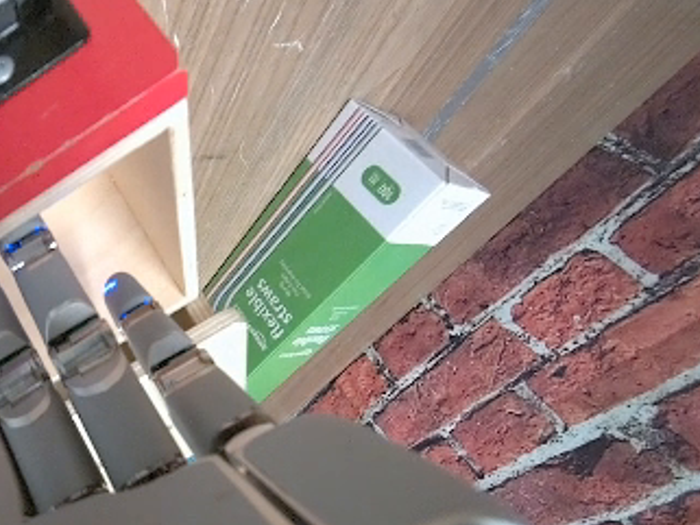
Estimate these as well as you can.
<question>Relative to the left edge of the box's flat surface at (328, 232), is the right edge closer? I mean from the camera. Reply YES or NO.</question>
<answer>YES</answer>
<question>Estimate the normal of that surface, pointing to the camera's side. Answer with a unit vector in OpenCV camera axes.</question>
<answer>(-0.44, 0.01, -0.90)</answer>
